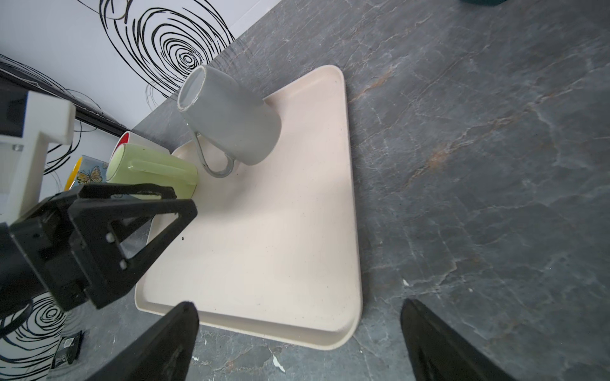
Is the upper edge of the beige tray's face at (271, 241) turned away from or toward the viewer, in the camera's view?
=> Away
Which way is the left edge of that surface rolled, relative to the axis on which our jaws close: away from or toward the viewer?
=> Away
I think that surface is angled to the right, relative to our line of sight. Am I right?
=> No
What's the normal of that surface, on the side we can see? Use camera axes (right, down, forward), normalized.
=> (-0.54, -0.30, -0.79)
